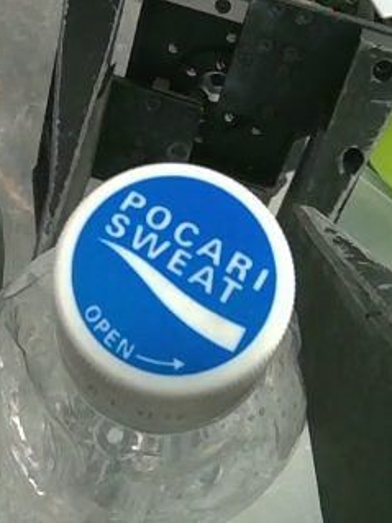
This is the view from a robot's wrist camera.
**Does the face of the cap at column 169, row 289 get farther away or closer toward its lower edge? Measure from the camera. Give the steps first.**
Normal (right, down, forward): x=0.05, y=-0.39, z=-0.92
Result: closer

